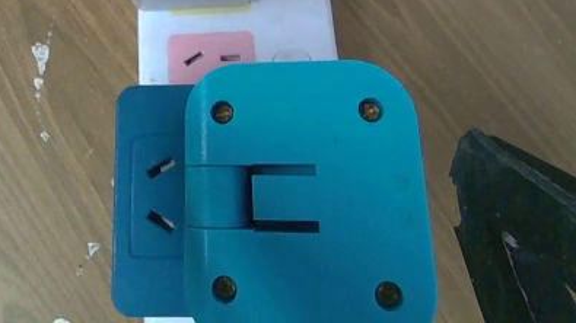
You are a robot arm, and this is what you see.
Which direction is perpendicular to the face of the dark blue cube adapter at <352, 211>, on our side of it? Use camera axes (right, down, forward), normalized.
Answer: x=0.09, y=-0.08, z=-0.99
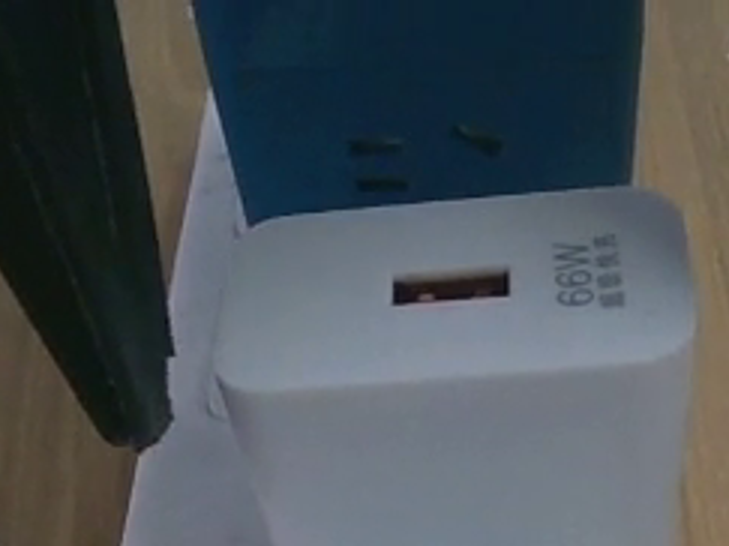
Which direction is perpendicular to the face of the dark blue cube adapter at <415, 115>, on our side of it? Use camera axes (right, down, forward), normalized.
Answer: x=-0.03, y=0.62, z=-0.79
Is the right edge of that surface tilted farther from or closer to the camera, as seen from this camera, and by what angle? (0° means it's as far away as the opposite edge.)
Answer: 0 degrees
